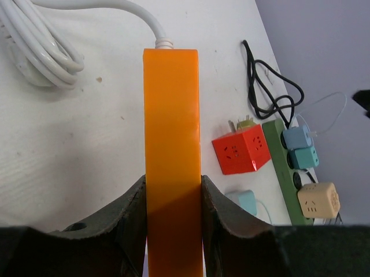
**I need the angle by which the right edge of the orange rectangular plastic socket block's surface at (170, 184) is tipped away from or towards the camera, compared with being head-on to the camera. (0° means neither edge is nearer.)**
Away from the camera by 1 degree.

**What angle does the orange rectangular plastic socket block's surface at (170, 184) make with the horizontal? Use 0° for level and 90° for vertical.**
41 degrees.

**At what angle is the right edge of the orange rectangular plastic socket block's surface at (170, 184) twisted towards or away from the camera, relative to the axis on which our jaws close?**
Away from the camera by 4 degrees.

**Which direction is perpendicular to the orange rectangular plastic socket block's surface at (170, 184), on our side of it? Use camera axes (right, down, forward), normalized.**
(0.07, 0.01, -1.00)

